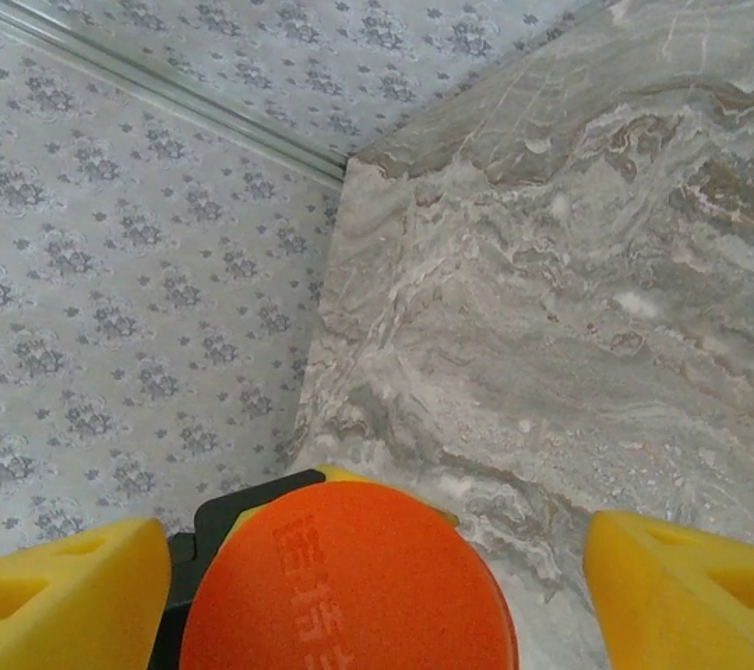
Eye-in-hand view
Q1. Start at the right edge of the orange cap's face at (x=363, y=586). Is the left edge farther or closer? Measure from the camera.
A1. Farther

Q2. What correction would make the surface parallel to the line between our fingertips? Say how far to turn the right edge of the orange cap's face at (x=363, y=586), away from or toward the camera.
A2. Turn it away from the camera by 8 degrees

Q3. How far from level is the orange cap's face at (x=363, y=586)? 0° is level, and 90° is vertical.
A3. 45 degrees

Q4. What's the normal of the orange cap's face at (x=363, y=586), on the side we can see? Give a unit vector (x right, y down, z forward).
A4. [-0.14, -0.50, -0.86]

